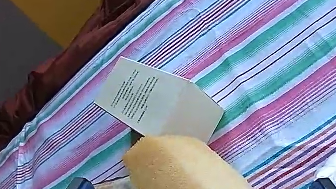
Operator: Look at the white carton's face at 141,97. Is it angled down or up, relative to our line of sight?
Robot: up
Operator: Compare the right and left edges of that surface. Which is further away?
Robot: left
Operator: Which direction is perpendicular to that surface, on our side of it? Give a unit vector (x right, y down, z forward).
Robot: (-0.60, -0.43, -0.67)
